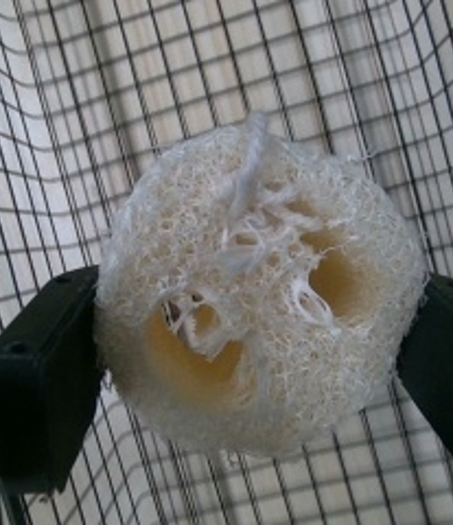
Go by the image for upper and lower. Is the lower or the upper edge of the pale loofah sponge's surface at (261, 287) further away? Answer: Lower
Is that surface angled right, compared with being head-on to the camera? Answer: Yep
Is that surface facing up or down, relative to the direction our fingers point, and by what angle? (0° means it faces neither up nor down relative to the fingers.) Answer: Up by 9°
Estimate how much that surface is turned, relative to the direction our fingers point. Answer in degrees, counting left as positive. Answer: -6
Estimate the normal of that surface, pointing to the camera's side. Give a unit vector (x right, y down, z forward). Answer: [0.16, 0.14, -0.98]
